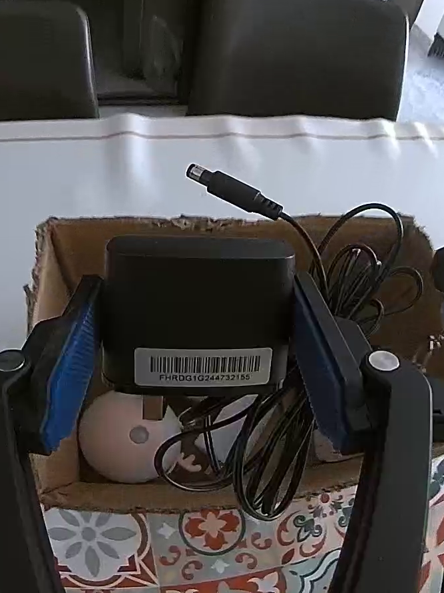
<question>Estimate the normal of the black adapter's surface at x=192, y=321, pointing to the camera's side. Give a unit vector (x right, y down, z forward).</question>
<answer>[0.14, 0.21, -0.97]</answer>
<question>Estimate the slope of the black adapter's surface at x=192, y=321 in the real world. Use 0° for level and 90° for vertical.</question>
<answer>37 deg.</answer>
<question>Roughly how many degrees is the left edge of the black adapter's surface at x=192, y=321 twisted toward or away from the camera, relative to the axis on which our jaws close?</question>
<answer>Toward the camera by 3 deg.</answer>
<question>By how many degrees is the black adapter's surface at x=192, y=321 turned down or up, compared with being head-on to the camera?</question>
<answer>Down by 16 deg.</answer>
